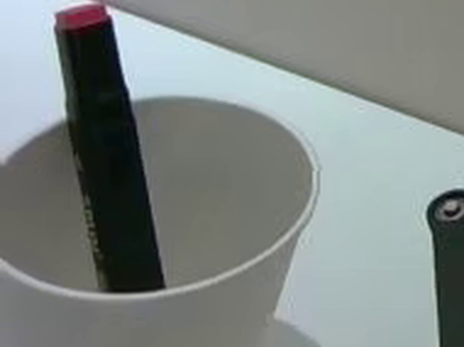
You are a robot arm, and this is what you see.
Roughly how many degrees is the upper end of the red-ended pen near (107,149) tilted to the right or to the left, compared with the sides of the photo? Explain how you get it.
Ends: upper (81,6); lower (134,298)
Result: left by 10 deg

